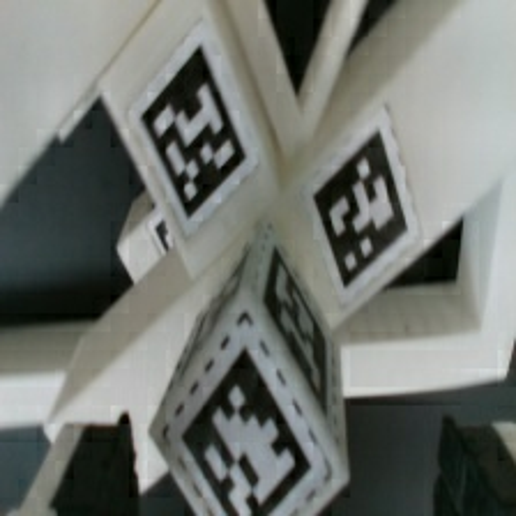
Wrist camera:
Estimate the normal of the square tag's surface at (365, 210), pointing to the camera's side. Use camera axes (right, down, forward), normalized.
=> (0.01, 0.47, -0.88)
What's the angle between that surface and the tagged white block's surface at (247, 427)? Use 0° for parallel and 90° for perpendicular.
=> 13 deg
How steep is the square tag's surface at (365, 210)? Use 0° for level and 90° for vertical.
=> 1 deg
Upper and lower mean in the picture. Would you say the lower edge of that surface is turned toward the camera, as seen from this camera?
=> no
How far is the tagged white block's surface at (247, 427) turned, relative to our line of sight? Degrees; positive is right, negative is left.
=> -12
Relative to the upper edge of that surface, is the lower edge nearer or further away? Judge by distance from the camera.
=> further away
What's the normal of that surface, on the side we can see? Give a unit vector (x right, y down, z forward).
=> (-0.16, 0.33, -0.93)
